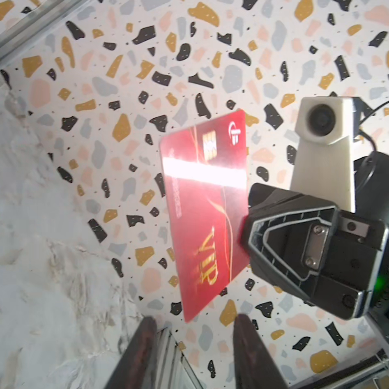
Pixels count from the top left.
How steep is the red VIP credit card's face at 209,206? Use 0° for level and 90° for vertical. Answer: 55 degrees
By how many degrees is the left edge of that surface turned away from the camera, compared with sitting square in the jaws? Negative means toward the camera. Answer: -44
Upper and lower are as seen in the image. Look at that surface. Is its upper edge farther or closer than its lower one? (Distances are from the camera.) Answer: closer
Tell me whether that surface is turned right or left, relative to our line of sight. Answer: right
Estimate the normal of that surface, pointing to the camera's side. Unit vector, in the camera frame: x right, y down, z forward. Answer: x=0.69, y=0.23, z=-0.69
